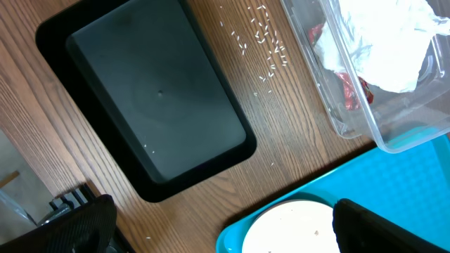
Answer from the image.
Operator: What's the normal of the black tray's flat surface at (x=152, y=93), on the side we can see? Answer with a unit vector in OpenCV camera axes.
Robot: (0.04, 0.23, -0.97)
